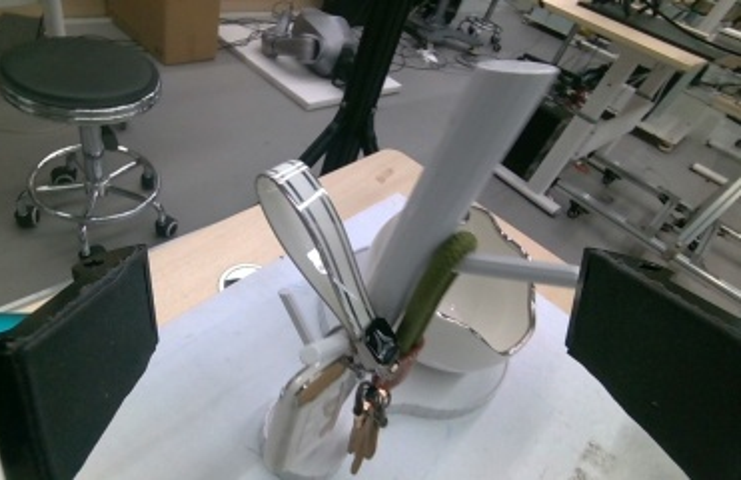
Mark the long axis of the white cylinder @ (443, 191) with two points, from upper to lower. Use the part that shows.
(526, 54) and (371, 310)
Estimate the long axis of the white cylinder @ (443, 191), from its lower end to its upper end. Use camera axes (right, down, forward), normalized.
[0.35, -0.69, -0.63]
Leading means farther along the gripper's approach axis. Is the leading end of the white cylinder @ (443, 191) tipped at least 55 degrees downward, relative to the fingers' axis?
yep
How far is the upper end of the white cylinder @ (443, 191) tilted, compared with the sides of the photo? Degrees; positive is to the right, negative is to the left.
31
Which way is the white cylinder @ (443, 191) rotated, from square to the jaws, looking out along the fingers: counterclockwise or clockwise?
clockwise
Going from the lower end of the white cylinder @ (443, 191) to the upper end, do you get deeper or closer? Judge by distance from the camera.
closer
